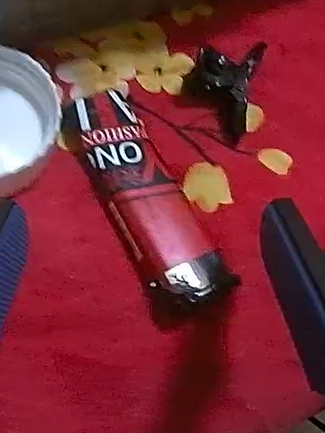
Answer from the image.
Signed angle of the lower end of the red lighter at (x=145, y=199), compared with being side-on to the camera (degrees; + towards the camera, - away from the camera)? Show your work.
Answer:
Ends: lower (x=204, y=306); upper (x=88, y=90)
Axis, upper to lower (right, down, forward): [0.46, 0.84, -0.28]
Result: 20
